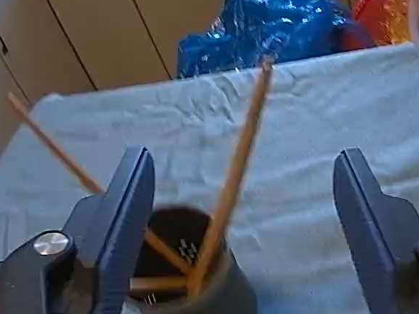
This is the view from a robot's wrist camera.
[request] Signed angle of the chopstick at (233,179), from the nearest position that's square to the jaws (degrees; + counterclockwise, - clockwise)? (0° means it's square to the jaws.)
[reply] -16
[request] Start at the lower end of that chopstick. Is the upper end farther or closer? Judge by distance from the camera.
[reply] closer
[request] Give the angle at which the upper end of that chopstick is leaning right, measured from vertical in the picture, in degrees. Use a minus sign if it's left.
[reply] 18
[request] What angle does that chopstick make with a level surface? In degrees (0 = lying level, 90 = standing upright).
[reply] 53°
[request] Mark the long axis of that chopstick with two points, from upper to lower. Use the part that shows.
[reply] (271,59) and (192,297)
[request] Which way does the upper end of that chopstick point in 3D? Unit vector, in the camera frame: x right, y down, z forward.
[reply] x=0.25, y=-0.85, z=-0.47
